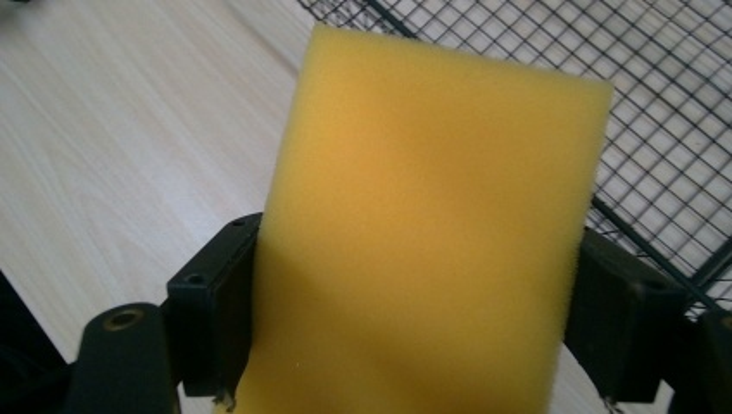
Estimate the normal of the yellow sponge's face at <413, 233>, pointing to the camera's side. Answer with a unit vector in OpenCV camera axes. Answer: [-0.06, 0.02, -1.00]
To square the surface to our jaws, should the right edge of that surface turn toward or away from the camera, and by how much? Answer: Turn it away from the camera by 4°.
